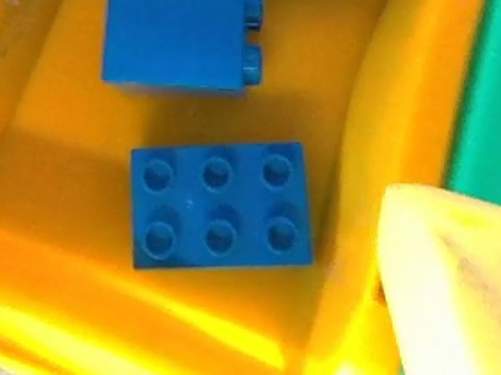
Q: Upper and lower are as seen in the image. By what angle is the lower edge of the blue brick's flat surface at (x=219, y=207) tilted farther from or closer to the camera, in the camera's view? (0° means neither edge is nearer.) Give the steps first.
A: Normal (right, down, forward): [0.02, 0.01, -1.00]
Result: 2° farther
